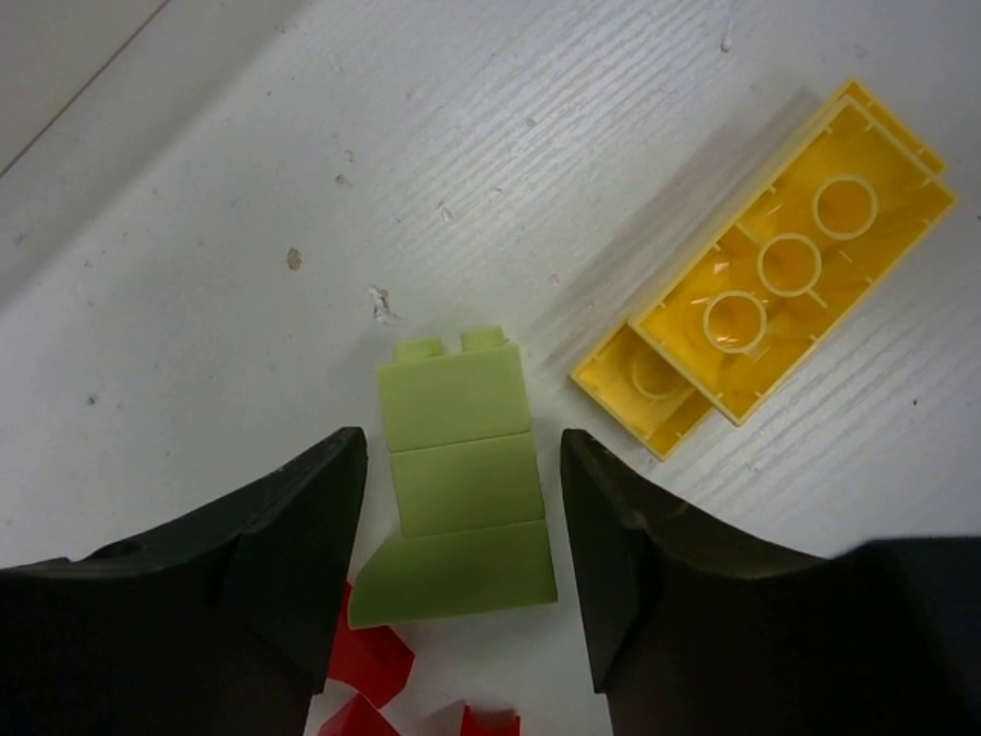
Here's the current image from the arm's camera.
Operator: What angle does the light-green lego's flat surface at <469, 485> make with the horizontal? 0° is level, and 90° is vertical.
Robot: 3 degrees.
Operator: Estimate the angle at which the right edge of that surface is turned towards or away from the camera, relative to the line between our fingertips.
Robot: Towards the camera by 2 degrees.
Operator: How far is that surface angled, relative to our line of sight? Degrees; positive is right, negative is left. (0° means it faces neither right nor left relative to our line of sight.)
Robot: -5
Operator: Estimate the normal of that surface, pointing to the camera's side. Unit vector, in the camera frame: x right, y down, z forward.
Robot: [-0.05, 0.00, -1.00]
